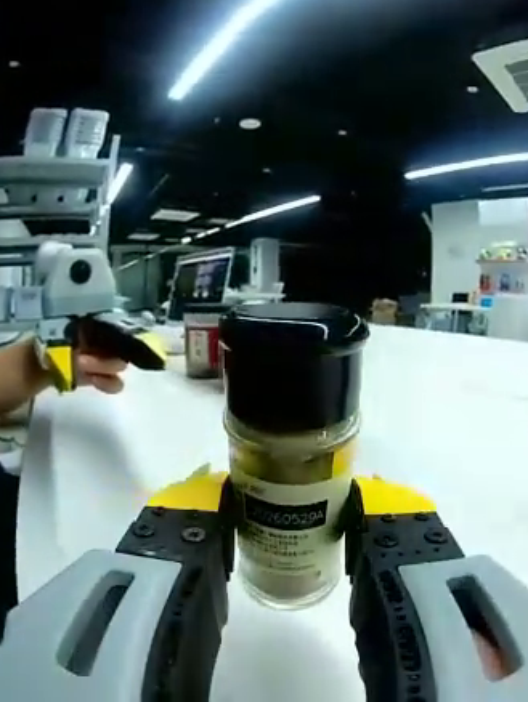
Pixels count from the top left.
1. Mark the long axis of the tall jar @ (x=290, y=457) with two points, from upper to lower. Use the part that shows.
(x=290, y=303) and (x=291, y=608)
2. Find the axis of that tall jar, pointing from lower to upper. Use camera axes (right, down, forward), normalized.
[-0.02, -0.97, -0.24]
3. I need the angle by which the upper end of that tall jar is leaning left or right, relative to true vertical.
0 degrees
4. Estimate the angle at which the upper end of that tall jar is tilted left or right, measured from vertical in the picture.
0 degrees
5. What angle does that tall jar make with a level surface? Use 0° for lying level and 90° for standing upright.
87 degrees
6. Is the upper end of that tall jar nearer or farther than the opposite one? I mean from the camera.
Nearer
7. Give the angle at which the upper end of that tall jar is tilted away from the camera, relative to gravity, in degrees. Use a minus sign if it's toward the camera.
-3
